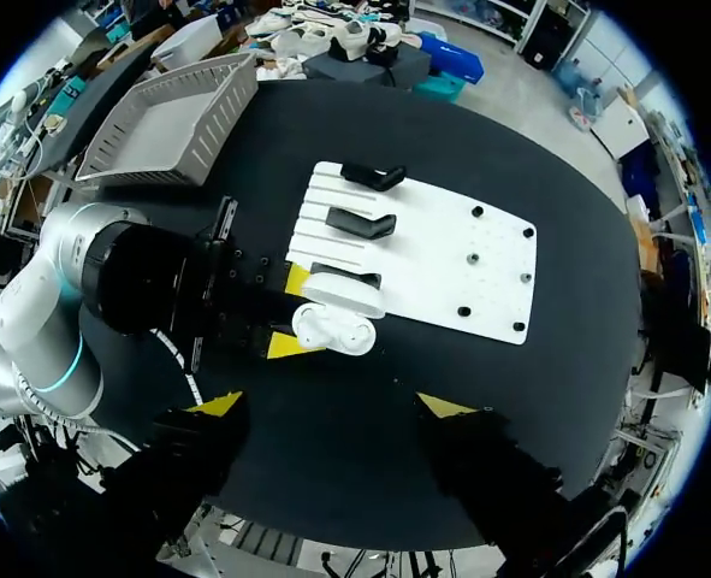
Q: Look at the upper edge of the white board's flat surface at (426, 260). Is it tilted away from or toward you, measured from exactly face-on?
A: away from me
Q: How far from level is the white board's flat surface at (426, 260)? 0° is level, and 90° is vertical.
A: 0 degrees
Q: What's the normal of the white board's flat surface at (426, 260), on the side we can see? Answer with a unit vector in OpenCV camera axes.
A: (0.00, -0.10, -0.99)
